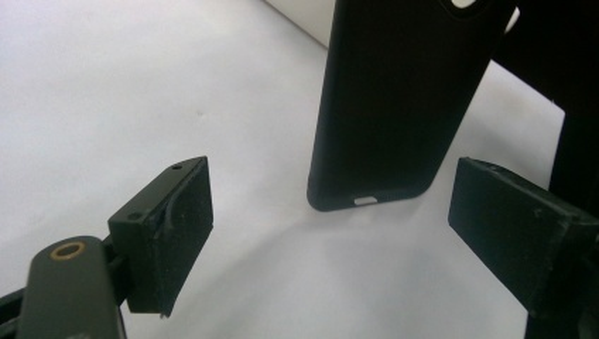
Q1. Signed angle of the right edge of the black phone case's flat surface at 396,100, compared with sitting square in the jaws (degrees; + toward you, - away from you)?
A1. -15

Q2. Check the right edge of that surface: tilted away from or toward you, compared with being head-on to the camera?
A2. Away

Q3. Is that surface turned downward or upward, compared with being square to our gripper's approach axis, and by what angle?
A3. 20 degrees down

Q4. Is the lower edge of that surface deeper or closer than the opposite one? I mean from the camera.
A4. Deeper

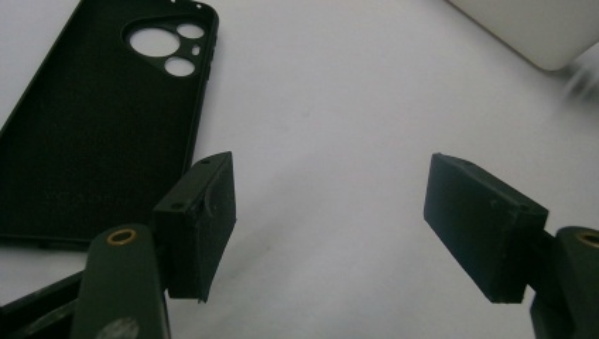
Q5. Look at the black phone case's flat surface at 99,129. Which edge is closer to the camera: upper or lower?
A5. Lower

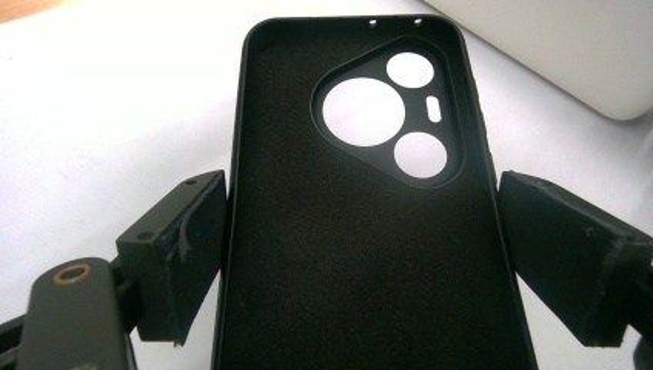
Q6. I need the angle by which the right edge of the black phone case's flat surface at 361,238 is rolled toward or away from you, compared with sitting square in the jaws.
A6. 1 degree toward

